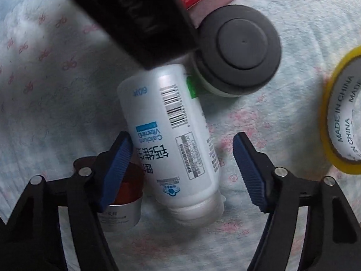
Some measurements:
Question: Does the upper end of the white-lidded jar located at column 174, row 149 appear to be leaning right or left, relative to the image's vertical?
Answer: Left.

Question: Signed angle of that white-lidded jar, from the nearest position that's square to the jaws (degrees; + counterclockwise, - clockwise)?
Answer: 17

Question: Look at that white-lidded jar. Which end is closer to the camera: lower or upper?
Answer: The upper end.

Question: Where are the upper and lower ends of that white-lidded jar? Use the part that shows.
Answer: column 151, row 69 and column 201, row 226

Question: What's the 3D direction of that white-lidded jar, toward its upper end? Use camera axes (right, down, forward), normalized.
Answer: x=-0.28, y=-0.94, z=-0.19

